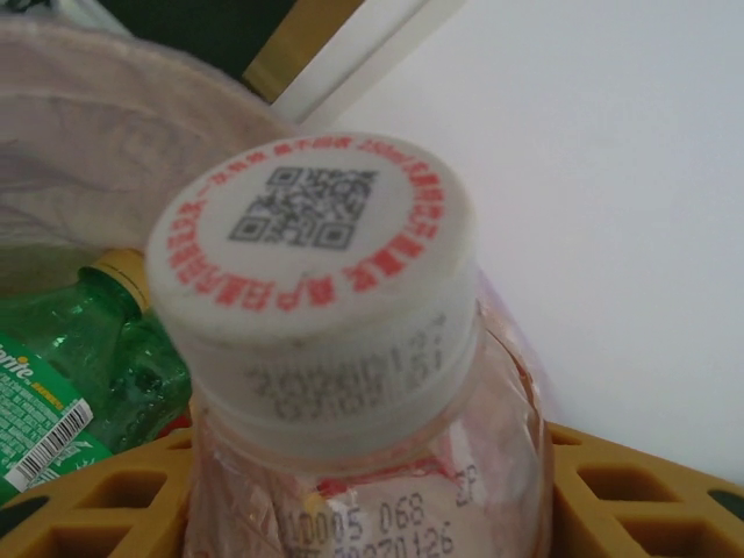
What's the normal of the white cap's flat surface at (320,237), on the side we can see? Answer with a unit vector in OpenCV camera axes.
x=-0.06, y=-0.72, z=-0.69
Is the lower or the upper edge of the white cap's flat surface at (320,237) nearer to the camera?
Lower
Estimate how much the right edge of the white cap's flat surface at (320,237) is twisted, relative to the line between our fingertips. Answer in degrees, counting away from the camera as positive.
-4
